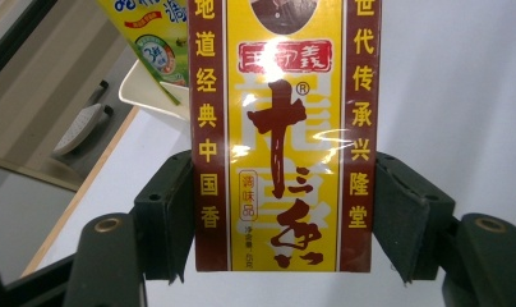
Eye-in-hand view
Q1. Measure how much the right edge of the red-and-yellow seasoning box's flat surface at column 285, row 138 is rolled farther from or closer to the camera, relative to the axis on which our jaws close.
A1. 3 degrees closer

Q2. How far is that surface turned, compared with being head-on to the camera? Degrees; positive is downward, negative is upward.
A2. 4

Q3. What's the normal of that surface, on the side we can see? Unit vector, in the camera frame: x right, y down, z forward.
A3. [-0.04, 0.13, -0.99]

